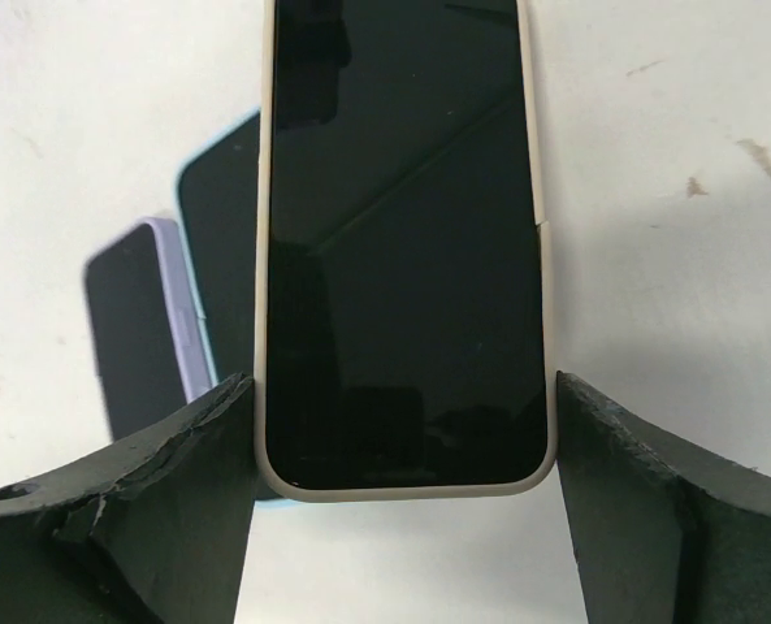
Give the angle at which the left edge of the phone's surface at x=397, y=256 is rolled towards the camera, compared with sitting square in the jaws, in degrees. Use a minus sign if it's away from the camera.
0
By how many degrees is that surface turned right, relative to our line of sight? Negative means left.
-2
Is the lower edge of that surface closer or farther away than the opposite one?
Closer
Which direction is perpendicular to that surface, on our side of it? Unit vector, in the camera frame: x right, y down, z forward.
[-0.06, -0.20, -0.98]
